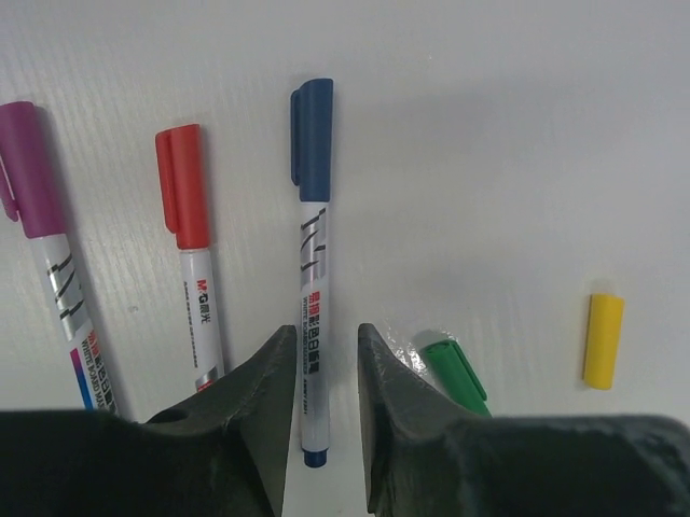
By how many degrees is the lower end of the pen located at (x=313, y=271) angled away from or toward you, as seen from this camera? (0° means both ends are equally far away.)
Away from me by 9°
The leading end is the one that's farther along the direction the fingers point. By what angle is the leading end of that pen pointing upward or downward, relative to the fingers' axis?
Upward by 48°
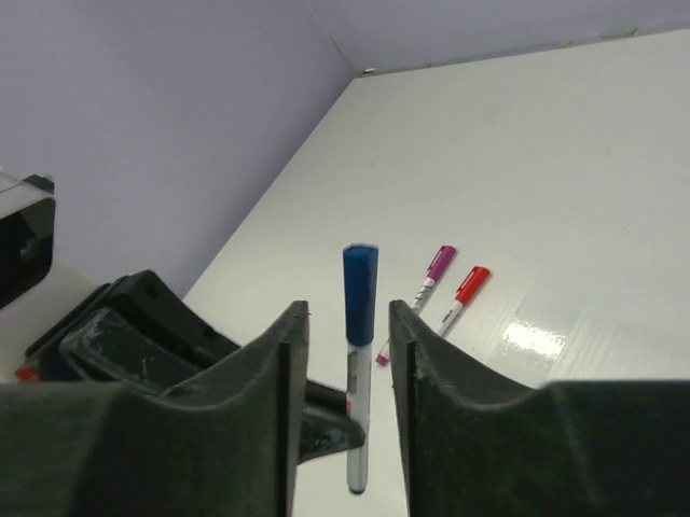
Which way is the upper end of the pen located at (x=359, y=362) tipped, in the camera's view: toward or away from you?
Toward me
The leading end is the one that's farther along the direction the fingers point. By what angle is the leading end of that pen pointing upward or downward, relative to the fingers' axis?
Upward by 69°
